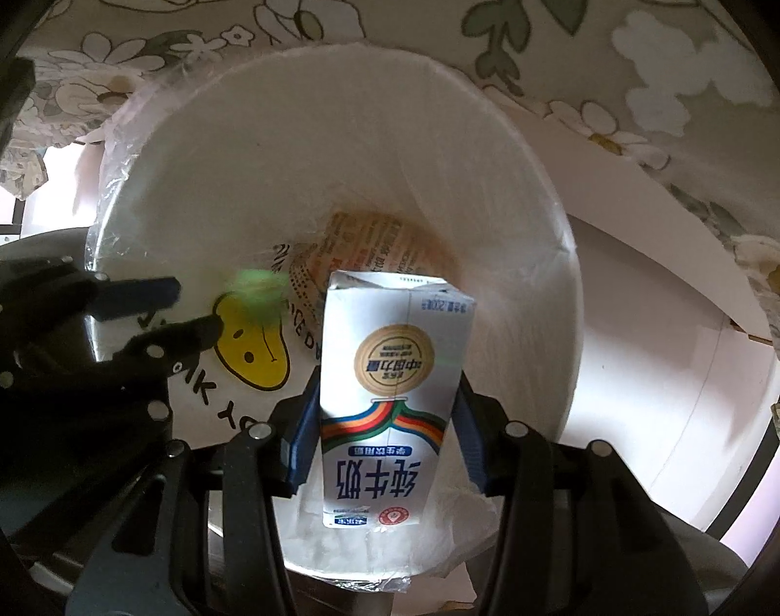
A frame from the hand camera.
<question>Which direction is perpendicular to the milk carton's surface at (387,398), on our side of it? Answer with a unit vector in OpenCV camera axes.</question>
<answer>(0.13, 0.22, -0.97)</answer>
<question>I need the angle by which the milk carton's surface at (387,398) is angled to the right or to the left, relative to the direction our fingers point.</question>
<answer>right by 7°</answer>
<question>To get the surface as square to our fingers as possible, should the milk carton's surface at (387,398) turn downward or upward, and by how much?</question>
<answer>turn it down by 3°</answer>
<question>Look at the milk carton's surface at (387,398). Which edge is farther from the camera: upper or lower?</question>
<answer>lower</answer>
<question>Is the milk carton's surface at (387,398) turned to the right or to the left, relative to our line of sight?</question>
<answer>right</answer>
